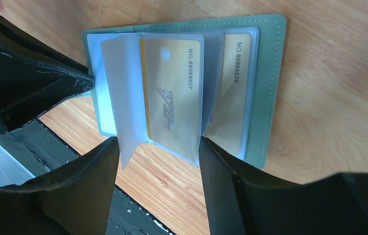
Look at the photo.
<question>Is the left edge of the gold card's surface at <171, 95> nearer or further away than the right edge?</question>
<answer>Further away.</answer>
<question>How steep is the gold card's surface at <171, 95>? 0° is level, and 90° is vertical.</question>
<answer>17 degrees.</answer>
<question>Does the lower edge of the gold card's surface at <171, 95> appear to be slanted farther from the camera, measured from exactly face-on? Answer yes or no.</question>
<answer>Yes.</answer>
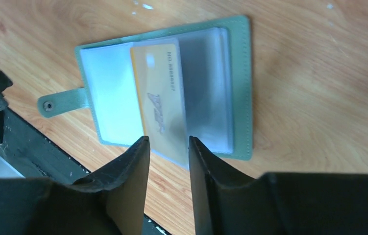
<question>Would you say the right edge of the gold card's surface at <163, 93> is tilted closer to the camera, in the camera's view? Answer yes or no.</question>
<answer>Yes.</answer>
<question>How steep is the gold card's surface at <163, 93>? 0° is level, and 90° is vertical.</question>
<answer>7 degrees.</answer>
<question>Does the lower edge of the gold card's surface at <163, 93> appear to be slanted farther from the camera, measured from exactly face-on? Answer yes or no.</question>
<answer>Yes.</answer>
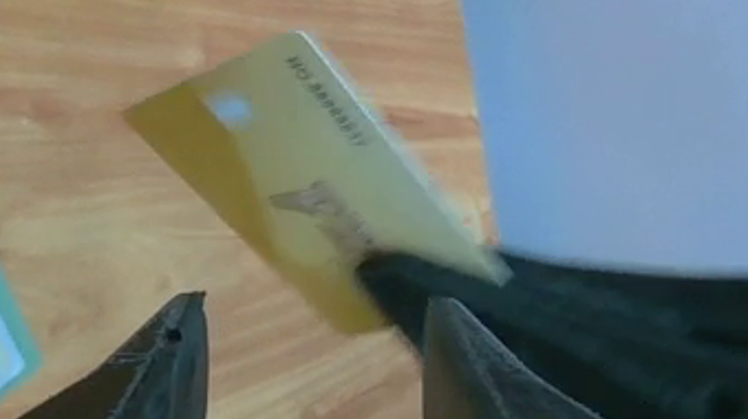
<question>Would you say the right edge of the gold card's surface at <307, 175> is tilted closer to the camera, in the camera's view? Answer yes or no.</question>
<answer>Yes.</answer>
